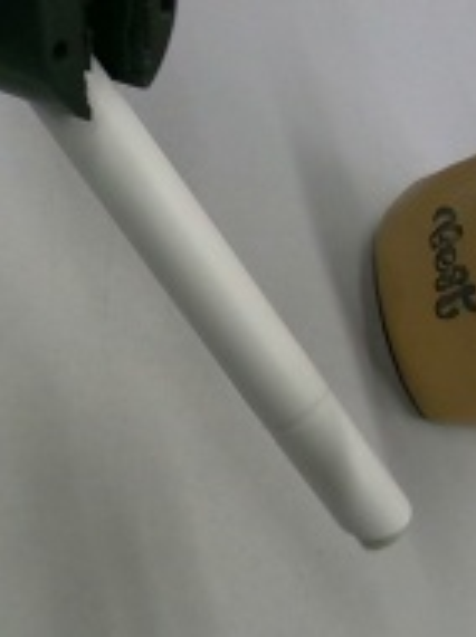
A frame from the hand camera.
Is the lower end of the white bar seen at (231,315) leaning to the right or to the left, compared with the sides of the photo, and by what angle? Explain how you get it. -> Ends: lower (390,541); upper (65,83)
Result: 35 degrees to the right
